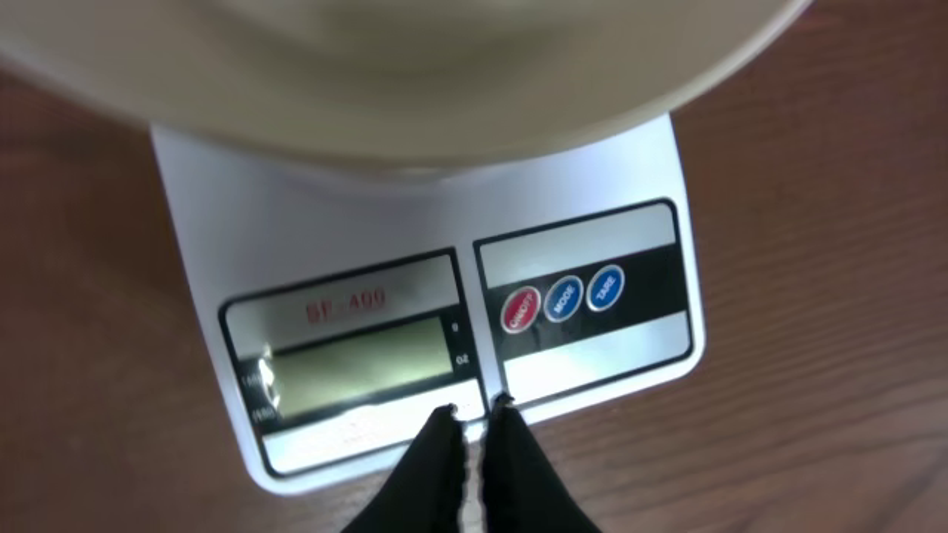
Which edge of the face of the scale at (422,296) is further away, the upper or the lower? Lower
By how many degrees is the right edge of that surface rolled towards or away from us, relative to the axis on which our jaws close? 11° away
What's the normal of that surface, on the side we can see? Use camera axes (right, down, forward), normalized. (0.19, 0.10, -0.98)
